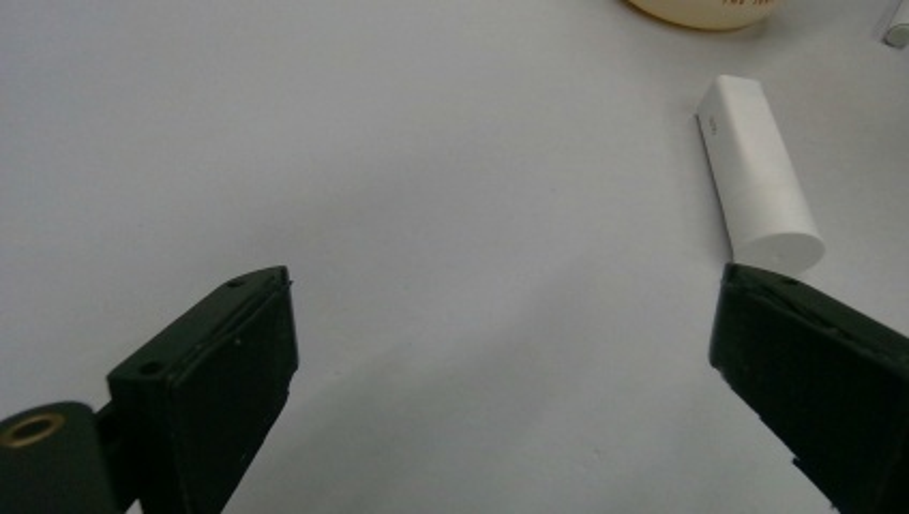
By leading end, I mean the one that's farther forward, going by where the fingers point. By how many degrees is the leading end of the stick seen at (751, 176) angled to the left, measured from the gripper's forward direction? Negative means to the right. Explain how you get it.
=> Ends: upper (721, 75); lower (781, 278)
Axis, lower to upper (right, down, forward): (0.16, -0.80, 0.57)
Fingers: (0.00, -0.30, 0.95)
Result: -11
